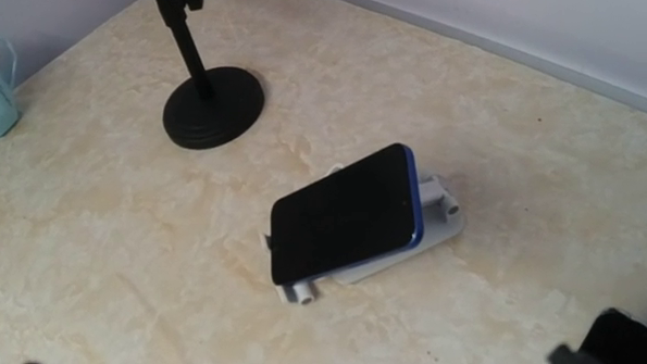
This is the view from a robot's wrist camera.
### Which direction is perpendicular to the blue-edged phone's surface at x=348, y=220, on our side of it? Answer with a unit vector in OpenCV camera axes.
(-0.75, -0.24, -0.62)

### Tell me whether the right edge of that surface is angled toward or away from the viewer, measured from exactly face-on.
toward the viewer

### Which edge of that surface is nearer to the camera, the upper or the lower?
the lower edge

